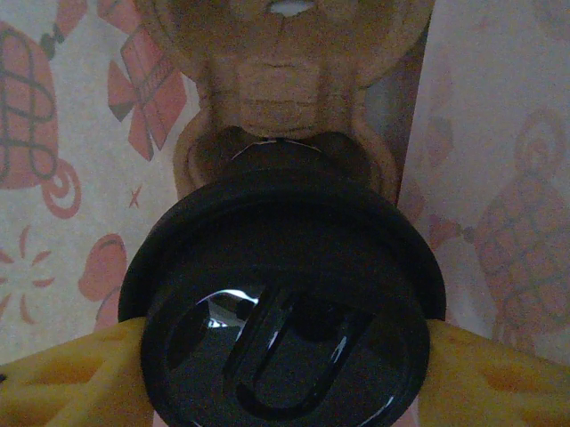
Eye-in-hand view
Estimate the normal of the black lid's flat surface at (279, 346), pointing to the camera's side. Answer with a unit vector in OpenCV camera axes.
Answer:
[0.02, 0.41, -0.91]
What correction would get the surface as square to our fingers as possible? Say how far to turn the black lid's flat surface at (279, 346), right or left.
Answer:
Turn it 2 degrees left
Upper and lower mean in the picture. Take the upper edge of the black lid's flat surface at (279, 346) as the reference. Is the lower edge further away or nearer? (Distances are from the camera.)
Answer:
Further away
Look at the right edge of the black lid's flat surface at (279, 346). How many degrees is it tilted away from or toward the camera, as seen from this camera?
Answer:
1 degree away
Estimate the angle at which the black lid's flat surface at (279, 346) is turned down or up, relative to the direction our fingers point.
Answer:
2 degrees up
